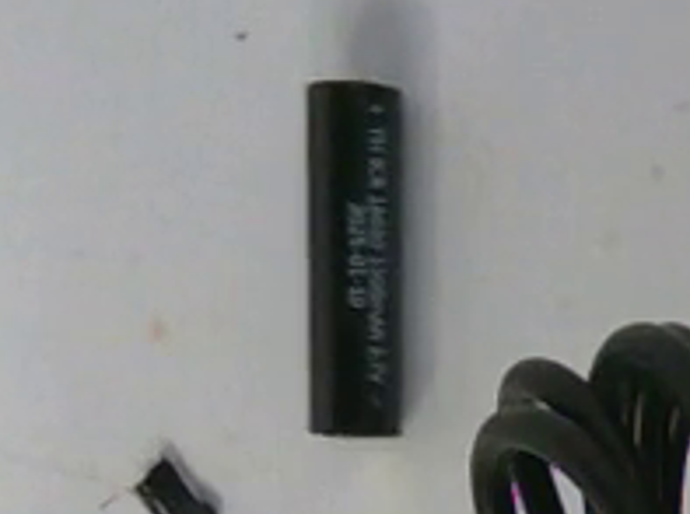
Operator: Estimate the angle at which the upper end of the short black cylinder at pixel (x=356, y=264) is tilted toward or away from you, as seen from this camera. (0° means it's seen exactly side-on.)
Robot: away by 3°
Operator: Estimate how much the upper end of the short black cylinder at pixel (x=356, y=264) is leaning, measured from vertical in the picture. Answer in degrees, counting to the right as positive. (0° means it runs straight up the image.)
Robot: 0
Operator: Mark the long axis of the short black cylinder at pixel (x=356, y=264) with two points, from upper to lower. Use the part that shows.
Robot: (x=355, y=81) and (x=357, y=436)
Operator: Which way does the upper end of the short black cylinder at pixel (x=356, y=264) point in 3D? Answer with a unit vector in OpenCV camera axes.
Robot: (0.03, -1.00, 0.05)
